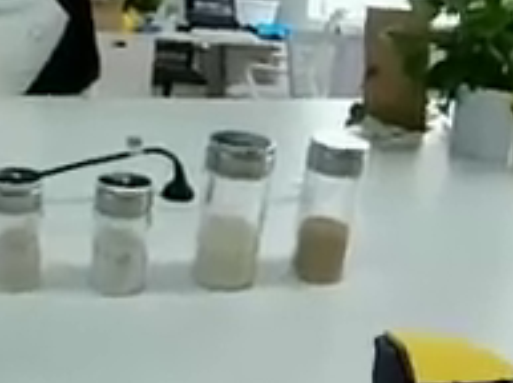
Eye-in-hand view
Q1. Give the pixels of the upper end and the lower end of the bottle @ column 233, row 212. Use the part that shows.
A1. column 245, row 134 and column 219, row 290

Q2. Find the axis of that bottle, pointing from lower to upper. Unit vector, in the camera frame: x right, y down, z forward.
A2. (0.15, -0.93, -0.32)

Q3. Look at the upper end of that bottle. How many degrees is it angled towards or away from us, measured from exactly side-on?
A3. Towards us by 22 degrees

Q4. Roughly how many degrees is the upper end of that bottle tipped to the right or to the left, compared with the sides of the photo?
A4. To the right by 9 degrees

